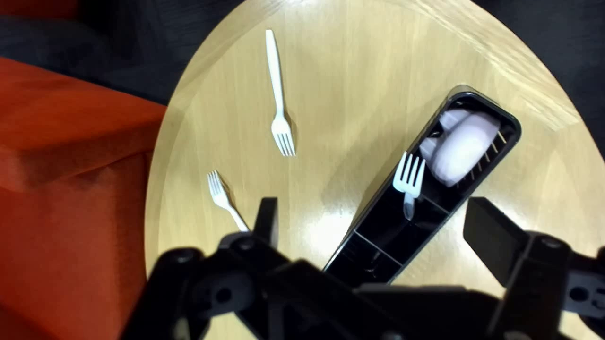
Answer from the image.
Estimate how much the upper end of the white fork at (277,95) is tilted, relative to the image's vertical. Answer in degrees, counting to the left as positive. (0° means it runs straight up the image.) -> 7
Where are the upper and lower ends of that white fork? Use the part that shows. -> (270,29) and (284,156)
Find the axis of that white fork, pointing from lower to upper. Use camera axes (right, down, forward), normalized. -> (-0.10, -0.97, -0.20)
